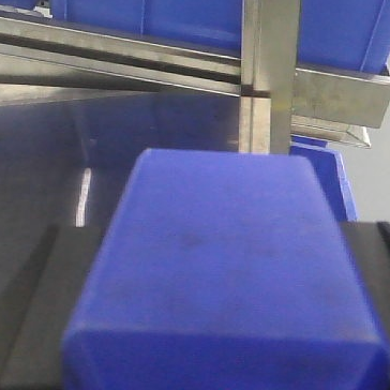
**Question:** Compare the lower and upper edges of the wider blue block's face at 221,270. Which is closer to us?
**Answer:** The lower edge

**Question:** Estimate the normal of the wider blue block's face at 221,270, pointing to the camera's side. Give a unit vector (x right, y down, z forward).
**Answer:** [-0.01, -0.85, -0.52]

